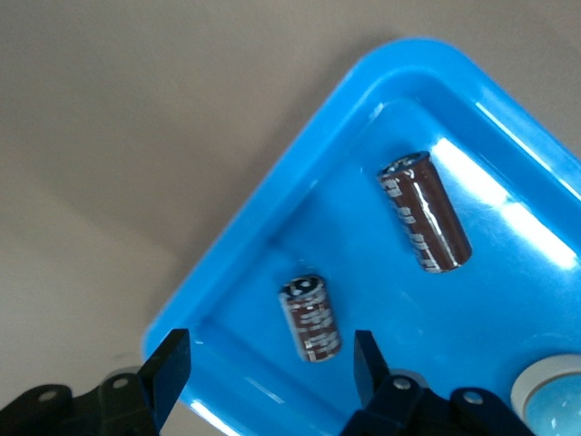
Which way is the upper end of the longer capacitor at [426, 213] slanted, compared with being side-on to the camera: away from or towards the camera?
towards the camera

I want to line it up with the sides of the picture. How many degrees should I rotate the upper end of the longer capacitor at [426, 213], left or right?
turn it 25 degrees right

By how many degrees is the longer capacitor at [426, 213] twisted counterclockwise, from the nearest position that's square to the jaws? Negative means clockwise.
28

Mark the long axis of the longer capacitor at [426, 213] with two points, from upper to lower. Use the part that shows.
[400, 158] and [452, 269]

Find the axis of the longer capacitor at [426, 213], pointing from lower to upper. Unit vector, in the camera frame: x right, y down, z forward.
x=-0.48, y=-0.86, z=-0.19

